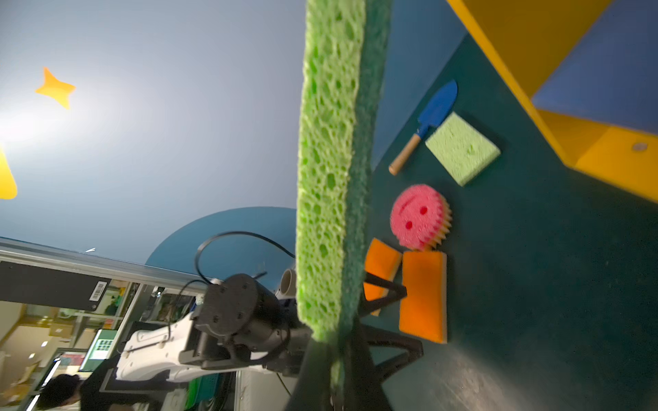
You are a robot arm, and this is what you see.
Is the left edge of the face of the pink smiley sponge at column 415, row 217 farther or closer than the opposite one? farther
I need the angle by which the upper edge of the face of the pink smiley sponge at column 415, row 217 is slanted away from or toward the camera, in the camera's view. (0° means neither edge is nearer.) away by 20°
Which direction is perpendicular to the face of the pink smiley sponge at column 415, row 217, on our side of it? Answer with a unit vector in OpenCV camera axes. (-0.80, -0.32, -0.50)
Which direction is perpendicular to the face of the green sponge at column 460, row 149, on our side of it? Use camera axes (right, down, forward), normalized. (-0.81, -0.32, -0.49)
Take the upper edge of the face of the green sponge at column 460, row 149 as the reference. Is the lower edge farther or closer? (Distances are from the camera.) closer
